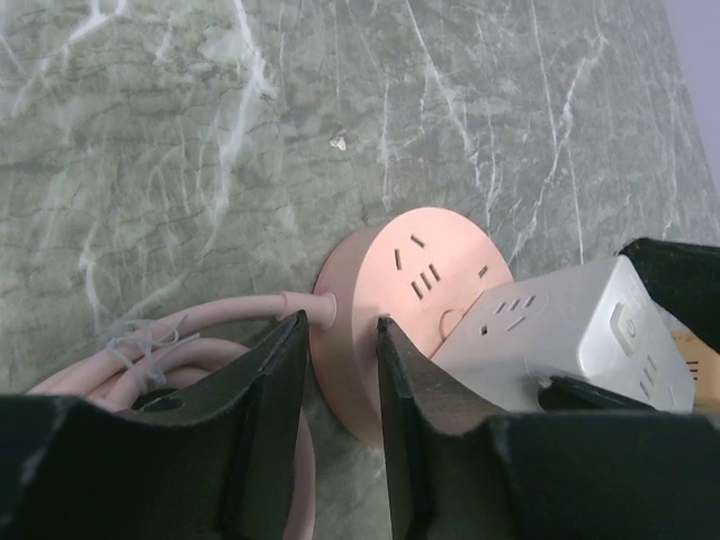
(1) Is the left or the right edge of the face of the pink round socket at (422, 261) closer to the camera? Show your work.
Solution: Normal (right, down, forward): x=0.58, y=-0.18, z=-0.80
Result: Left
